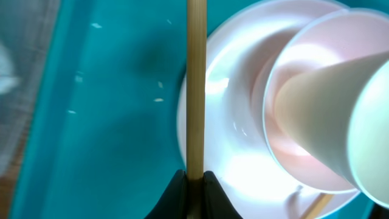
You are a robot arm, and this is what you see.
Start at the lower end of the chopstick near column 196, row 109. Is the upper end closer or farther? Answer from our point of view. Closer
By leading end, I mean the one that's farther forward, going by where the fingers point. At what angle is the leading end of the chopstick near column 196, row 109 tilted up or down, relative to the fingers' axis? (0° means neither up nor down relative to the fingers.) 74° up
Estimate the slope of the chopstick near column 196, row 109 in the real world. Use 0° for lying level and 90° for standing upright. 3°
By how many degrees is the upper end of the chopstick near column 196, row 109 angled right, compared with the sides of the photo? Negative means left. 1
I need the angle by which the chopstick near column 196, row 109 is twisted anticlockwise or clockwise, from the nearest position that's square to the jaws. 0°
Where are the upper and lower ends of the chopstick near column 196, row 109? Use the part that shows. column 197, row 0 and column 195, row 218
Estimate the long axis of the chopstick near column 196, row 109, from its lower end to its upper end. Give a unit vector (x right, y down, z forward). [0.01, -0.98, -0.18]
